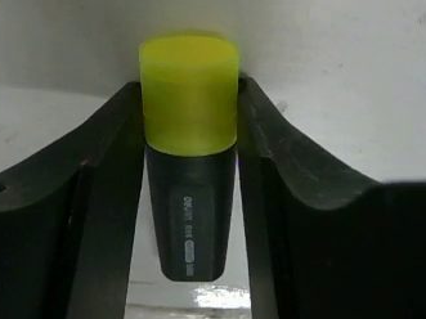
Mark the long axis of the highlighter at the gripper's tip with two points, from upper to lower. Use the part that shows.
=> column 190, row 32 and column 192, row 281
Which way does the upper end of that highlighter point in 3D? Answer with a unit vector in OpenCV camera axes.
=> (0.01, -0.79, -0.61)
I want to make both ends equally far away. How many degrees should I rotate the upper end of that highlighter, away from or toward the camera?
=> turn it away from the camera by 39 deg
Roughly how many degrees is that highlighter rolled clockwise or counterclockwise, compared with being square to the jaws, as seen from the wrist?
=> clockwise by 1 deg
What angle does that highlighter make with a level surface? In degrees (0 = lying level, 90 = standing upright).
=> 10 deg
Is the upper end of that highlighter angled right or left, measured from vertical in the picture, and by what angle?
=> 0 deg
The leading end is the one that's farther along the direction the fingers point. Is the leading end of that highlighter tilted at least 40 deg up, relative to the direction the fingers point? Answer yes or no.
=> yes
